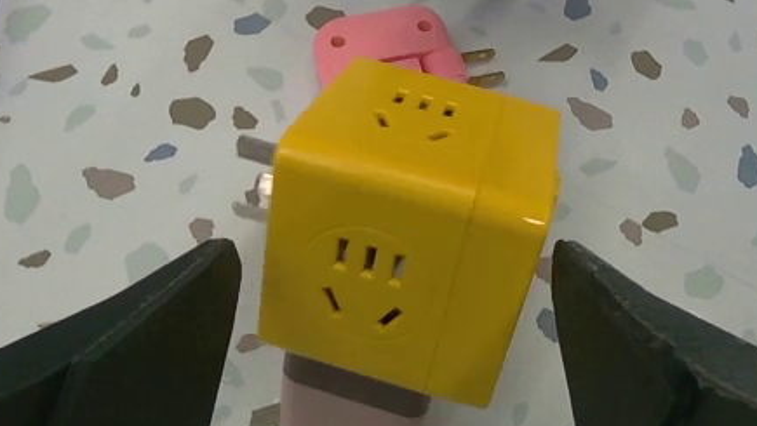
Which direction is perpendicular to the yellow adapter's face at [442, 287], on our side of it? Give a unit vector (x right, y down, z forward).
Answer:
(-0.22, 0.42, -0.88)
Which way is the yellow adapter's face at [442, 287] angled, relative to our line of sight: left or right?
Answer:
left
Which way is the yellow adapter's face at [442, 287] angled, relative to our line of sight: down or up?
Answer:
down
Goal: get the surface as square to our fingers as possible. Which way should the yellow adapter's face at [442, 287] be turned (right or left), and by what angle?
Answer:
turn it 10° right
